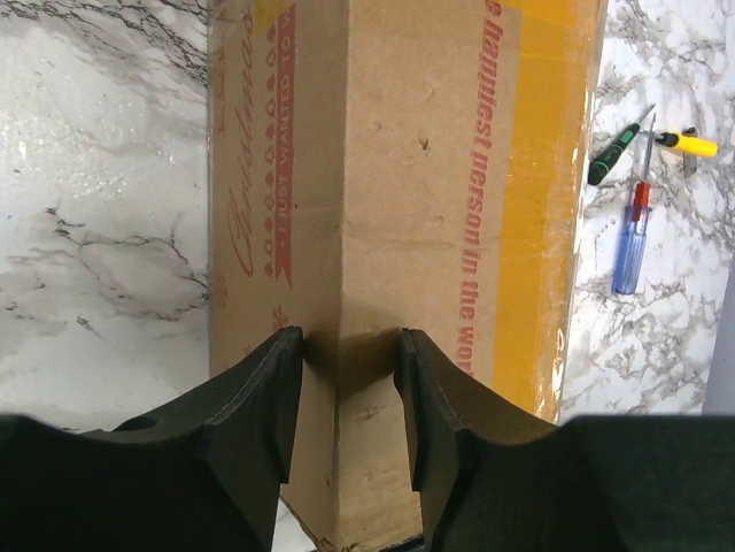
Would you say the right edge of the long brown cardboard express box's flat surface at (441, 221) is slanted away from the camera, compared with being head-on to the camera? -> yes
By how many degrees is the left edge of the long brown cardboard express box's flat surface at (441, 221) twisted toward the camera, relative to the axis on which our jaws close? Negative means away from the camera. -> 32
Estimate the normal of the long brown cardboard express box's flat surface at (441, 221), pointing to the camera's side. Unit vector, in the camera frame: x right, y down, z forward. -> x=0.53, y=0.13, z=-0.84
